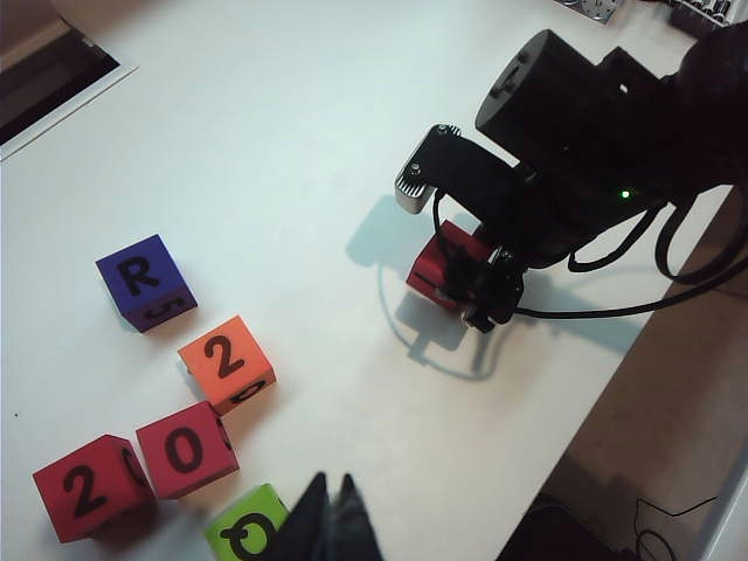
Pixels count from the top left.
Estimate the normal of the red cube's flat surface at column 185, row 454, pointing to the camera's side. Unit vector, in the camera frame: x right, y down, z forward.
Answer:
x=0.12, y=-0.37, z=-0.92
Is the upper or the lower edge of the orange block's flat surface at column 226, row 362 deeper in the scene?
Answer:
the upper edge
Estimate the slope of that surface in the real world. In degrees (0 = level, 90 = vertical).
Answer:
1°
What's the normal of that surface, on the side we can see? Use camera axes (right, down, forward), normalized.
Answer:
x=0.11, y=-0.35, z=-0.93
